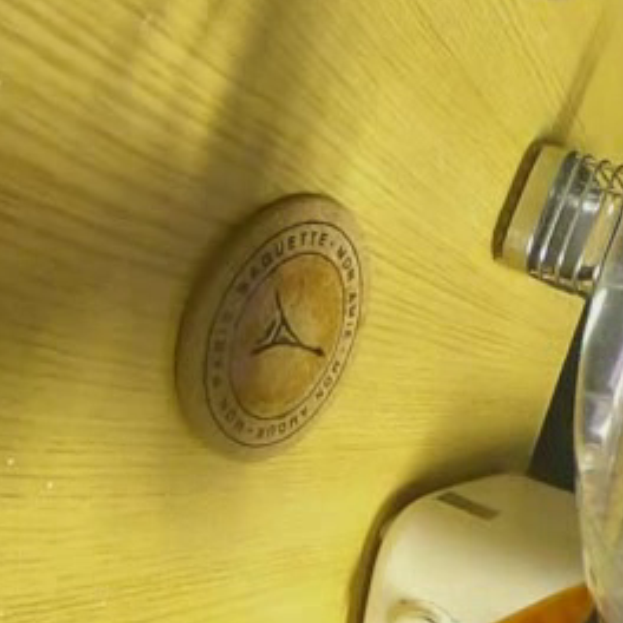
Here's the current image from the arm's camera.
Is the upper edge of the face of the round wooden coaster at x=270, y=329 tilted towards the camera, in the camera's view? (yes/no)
yes
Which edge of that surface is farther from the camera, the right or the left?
the right edge
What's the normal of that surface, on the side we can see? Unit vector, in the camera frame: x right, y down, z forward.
x=0.80, y=0.29, z=-0.53
